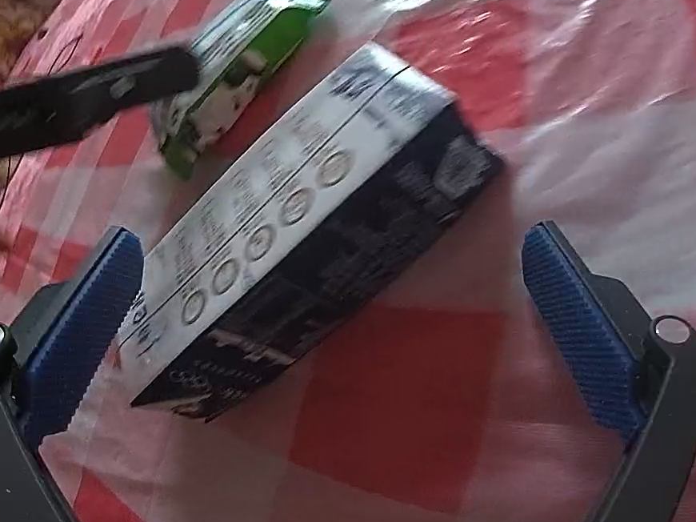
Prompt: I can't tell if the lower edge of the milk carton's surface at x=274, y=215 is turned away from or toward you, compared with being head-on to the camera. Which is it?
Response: toward

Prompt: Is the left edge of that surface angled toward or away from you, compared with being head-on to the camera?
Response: away

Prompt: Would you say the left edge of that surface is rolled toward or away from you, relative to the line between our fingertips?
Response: away

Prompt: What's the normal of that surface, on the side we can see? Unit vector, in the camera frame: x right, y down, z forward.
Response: [-0.56, -0.35, -0.75]

